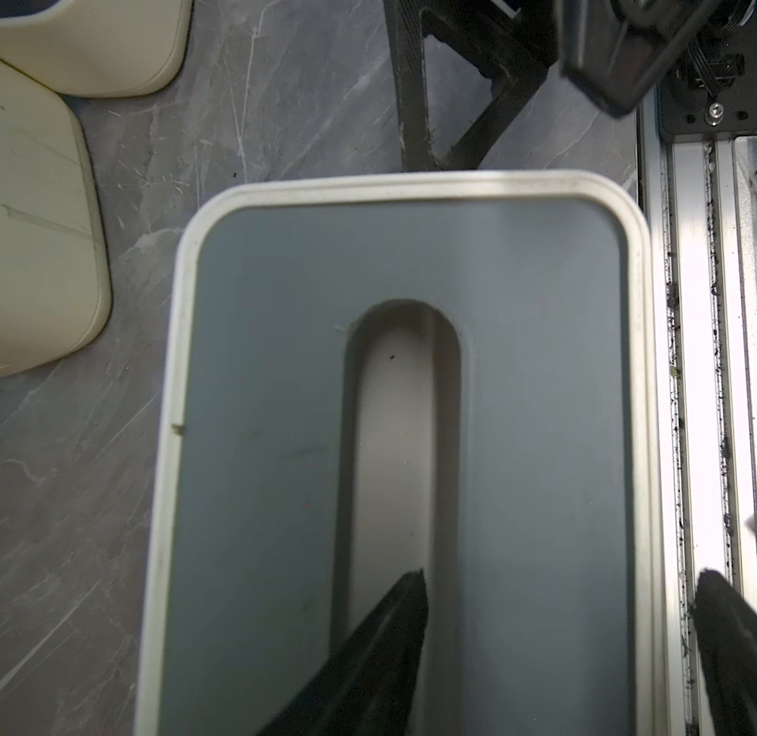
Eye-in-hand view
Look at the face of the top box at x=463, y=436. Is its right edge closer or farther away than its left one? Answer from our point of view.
Closer.
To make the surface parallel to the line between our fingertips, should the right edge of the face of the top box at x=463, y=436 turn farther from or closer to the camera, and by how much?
Turn it 2 deg farther from the camera.
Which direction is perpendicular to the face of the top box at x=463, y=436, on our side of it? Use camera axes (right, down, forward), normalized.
(-0.44, -0.15, -0.88)
